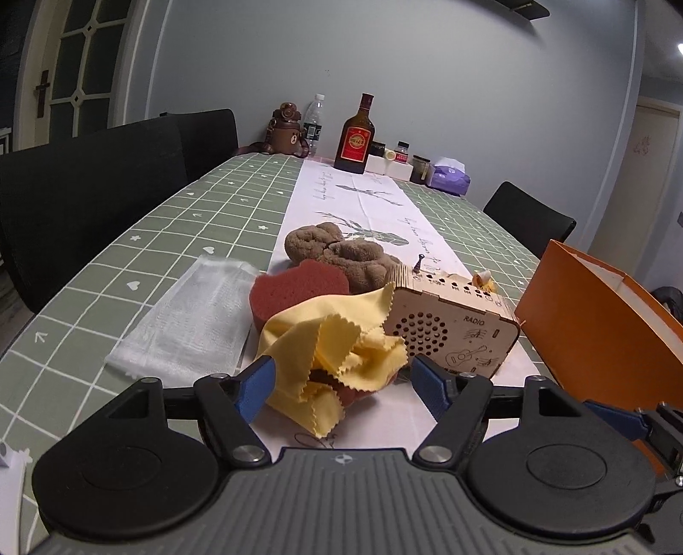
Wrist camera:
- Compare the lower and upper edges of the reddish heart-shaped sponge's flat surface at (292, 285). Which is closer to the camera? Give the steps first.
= Normal (right, down, forward): x=-0.03, y=-0.74, z=-0.67
Result: The lower edge
